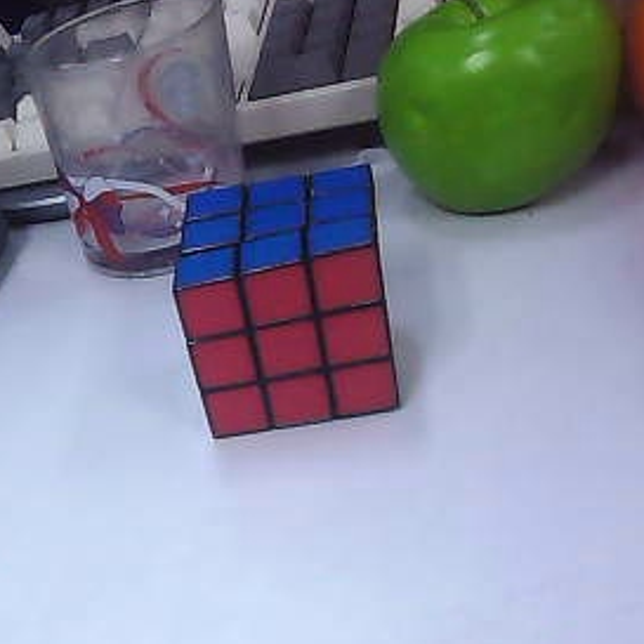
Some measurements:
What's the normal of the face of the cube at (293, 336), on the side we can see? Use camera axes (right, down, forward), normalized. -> (0.09, 0.51, -0.86)
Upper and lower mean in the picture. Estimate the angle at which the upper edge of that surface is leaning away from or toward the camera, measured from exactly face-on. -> toward by 31°
